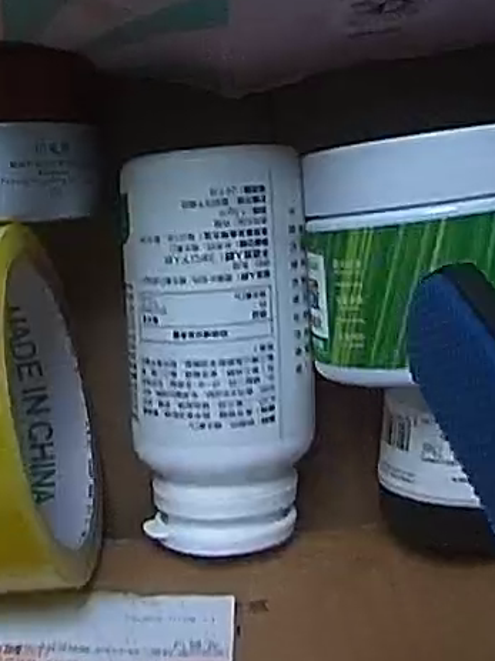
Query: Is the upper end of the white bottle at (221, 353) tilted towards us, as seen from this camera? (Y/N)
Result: Y
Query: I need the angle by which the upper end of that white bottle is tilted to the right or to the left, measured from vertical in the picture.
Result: left by 4 deg
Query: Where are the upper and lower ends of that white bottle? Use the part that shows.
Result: (202, 149) and (232, 555)
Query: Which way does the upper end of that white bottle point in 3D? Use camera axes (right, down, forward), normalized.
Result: [-0.09, -0.98, -0.18]
